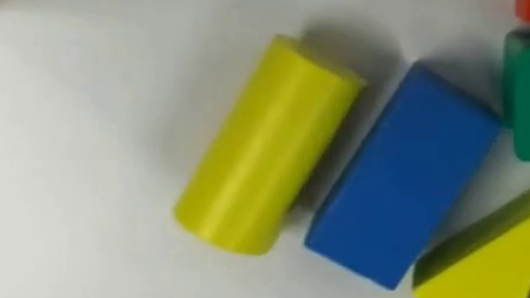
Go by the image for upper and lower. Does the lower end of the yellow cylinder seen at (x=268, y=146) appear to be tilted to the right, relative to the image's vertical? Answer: no
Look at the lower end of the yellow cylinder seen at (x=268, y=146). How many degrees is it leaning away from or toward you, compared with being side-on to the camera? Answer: 13 degrees away from me
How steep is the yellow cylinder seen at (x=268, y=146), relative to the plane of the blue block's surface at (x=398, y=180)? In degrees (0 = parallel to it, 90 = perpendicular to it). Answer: 2 degrees
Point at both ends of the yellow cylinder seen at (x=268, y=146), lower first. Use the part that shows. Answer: (x=214, y=245) and (x=319, y=52)
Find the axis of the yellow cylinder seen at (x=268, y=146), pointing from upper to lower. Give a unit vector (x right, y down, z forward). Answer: [-0.44, 0.87, 0.23]
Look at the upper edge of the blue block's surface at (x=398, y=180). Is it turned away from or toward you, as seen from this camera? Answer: toward me
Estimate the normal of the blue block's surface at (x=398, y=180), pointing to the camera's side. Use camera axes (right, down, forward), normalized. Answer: [-0.20, 0.20, -0.96]
